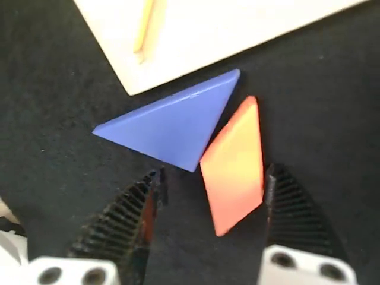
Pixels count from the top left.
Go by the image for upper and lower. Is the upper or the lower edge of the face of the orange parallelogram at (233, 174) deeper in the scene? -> lower
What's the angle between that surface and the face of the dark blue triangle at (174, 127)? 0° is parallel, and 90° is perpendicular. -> 4 degrees
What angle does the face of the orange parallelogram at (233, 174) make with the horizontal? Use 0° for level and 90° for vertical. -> 4 degrees
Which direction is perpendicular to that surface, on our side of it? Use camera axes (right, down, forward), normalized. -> (-0.09, 0.50, -0.86)
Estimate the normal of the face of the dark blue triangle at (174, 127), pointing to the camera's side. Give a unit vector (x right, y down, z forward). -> (-0.16, 0.48, -0.86)
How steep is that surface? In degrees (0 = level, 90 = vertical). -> 2 degrees
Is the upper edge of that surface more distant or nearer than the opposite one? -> nearer
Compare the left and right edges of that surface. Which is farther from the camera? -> left
